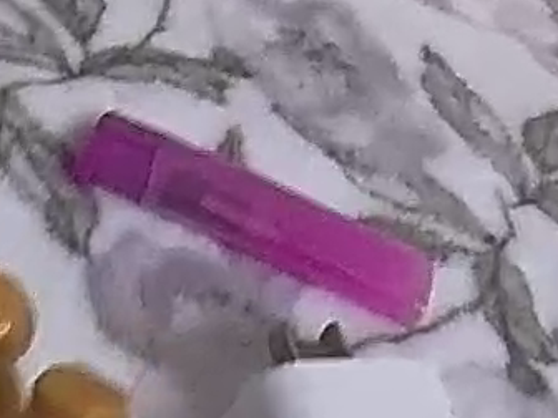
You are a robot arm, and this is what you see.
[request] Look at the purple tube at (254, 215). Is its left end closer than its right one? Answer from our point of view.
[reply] yes
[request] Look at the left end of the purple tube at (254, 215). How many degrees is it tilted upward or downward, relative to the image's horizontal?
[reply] 25° up
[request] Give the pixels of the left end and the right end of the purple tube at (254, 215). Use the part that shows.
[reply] (75, 139) and (428, 302)
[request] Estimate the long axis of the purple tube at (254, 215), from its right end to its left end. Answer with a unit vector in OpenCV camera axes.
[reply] (-0.90, -0.42, -0.15)
